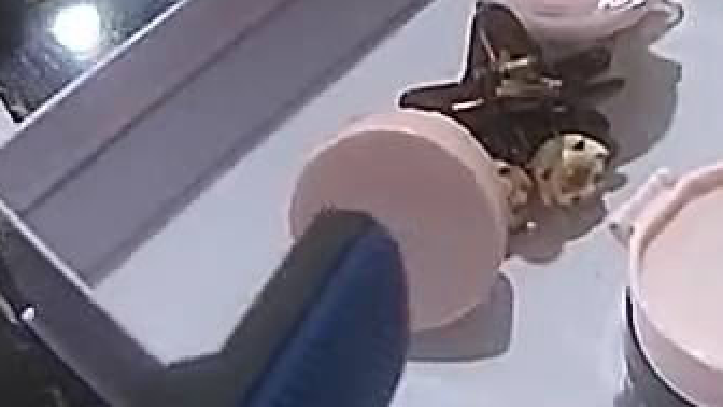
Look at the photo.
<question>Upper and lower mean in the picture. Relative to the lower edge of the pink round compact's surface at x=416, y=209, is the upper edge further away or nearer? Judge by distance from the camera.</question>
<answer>nearer</answer>
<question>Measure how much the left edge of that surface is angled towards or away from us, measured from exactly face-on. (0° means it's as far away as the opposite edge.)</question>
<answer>13 deg away</answer>
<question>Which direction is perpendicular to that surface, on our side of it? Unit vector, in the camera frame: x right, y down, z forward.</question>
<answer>x=-0.25, y=0.35, z=-0.90</answer>
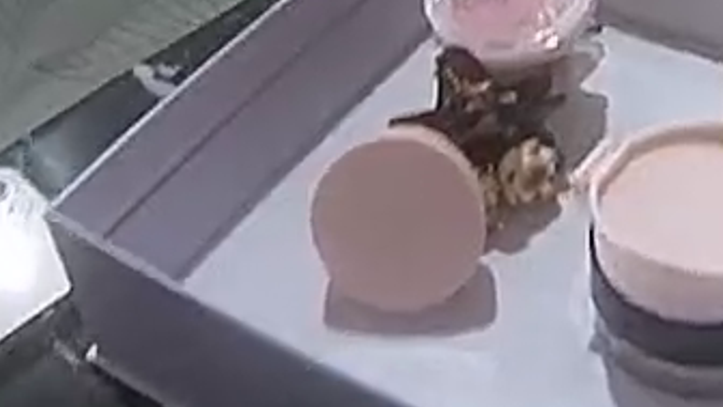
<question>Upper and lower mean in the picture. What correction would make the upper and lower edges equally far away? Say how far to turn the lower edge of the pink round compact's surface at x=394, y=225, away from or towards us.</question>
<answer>turn it 13 deg towards us</answer>
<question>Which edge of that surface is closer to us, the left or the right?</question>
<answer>right</answer>
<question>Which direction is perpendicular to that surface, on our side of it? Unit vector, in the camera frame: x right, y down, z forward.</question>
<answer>x=-0.17, y=0.20, z=-0.97</answer>
